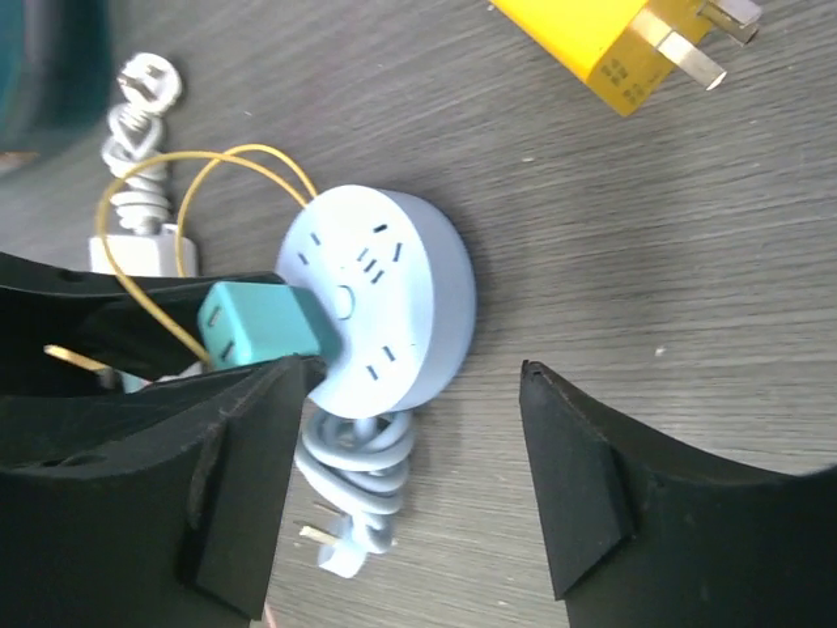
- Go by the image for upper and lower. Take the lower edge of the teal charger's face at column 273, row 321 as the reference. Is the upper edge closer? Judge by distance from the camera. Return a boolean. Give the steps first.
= Normal (right, down, forward): (0.49, -0.68, -0.55)
Result: false
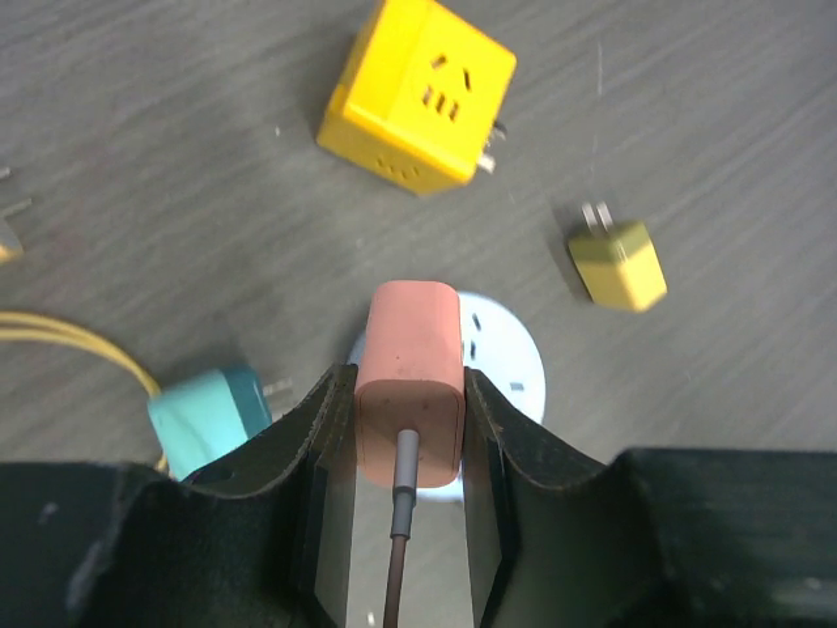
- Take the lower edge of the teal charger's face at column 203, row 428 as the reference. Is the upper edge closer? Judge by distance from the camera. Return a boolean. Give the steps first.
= Normal (right, down, forward): (0.38, 0.08, -0.92)
Result: true
